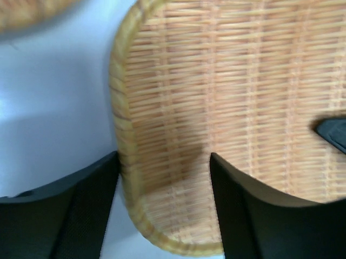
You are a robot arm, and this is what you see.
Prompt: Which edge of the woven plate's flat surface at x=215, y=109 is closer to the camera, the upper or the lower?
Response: Upper.

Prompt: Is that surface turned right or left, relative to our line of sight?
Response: Right.

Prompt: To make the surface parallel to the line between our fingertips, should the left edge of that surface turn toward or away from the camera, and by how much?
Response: Turn it away from the camera by 13°.

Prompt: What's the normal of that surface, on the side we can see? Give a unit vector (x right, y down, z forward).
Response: x=0.22, y=0.27, z=-0.94

